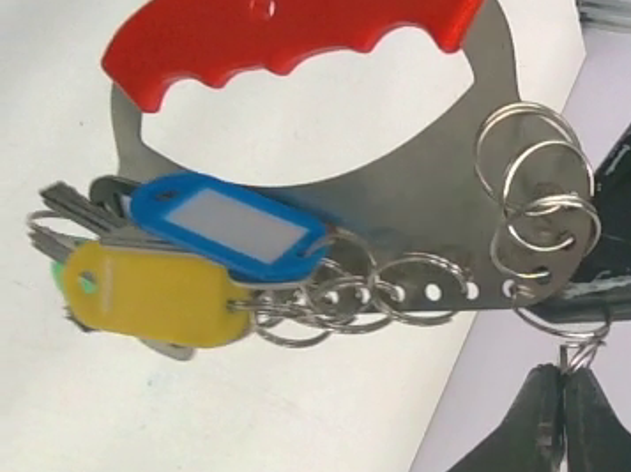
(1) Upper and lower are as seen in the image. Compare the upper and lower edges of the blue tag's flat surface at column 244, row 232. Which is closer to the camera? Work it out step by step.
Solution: Normal (right, down, forward): x=-0.16, y=-0.38, z=-0.91
Result: the lower edge
